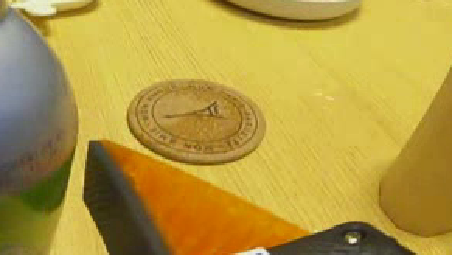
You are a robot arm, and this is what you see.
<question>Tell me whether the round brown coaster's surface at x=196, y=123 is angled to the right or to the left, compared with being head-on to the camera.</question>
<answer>To the right</answer>
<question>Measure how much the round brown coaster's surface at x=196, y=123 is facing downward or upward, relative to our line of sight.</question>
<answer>Upward by 47 deg</answer>
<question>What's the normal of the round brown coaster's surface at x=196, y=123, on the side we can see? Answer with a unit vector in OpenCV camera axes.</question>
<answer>[0.22, -0.71, -0.67]</answer>
